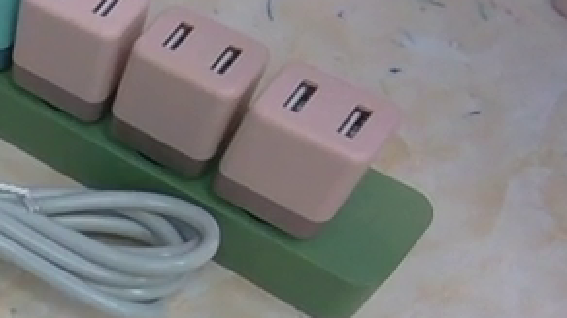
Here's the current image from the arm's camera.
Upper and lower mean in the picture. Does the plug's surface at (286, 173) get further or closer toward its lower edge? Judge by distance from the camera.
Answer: further
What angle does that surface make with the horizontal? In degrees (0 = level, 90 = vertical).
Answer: 89 deg
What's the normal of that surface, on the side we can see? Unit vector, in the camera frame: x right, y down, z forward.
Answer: [-0.43, 0.62, -0.65]
